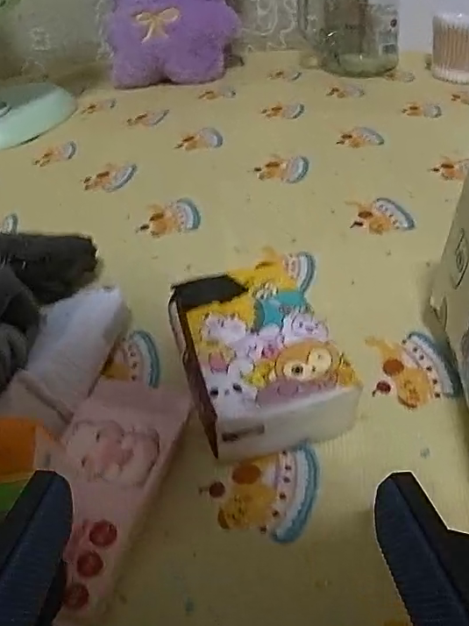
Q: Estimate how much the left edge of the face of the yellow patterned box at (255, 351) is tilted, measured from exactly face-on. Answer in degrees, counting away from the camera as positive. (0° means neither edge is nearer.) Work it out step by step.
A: Normal (right, down, forward): x=-0.06, y=-0.73, z=-0.68
Result: 2
